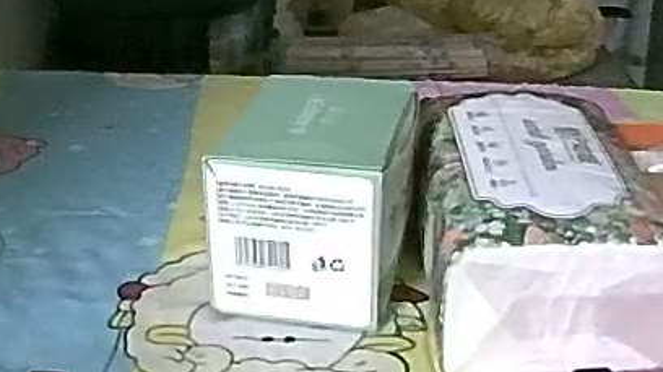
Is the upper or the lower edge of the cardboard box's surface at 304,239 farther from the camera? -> lower
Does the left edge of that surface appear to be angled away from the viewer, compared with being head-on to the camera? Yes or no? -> yes
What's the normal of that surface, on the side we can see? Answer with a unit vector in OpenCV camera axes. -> x=-0.20, y=0.42, z=-0.89
